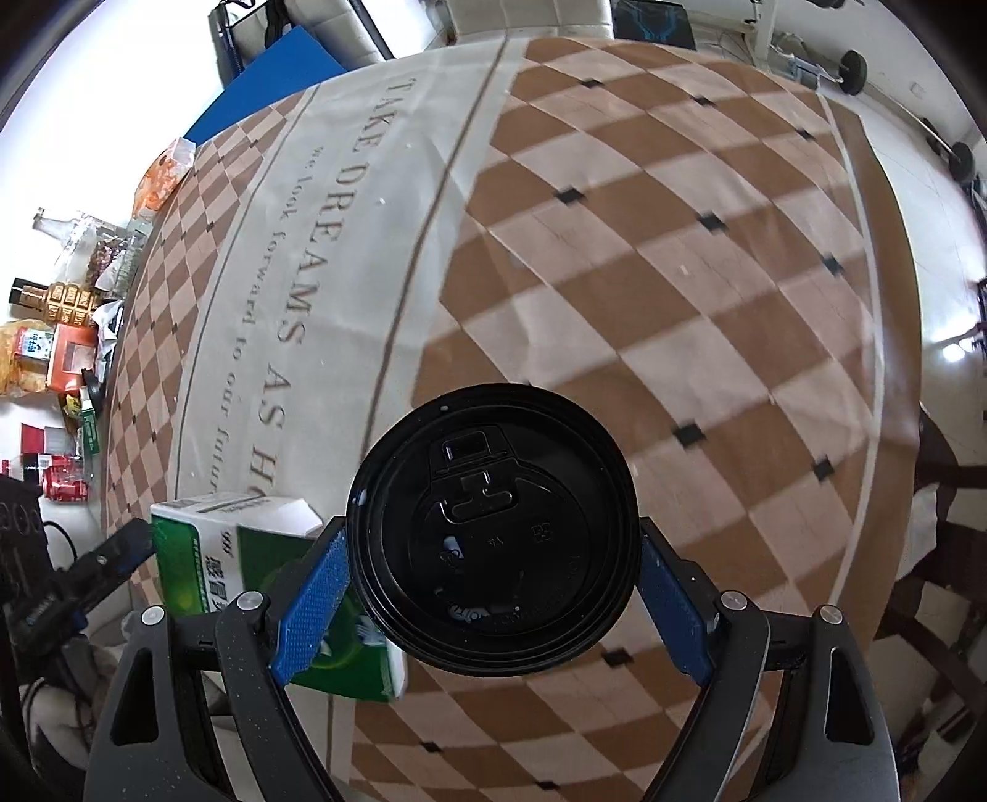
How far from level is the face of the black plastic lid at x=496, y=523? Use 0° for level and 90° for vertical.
17°
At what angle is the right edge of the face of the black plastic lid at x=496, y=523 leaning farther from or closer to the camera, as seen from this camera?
1° closer
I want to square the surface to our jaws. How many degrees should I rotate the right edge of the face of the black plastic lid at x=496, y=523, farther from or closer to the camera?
Turn it 2° farther from the camera
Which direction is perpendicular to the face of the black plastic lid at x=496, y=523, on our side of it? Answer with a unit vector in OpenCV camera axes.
x=-0.02, y=-0.28, z=-0.96
